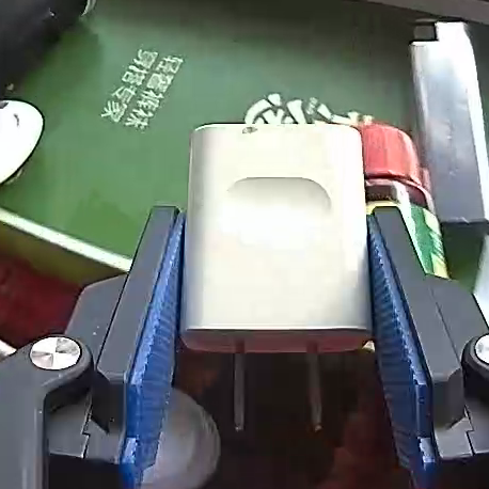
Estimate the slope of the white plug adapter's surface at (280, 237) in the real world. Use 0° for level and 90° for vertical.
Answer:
11 deg
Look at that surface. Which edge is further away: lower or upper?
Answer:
upper
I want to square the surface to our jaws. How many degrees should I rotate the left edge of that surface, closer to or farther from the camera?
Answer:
turn it closer to the camera by 1 deg
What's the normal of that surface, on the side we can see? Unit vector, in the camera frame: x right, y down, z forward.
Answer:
x=-0.04, y=-0.27, z=-0.96
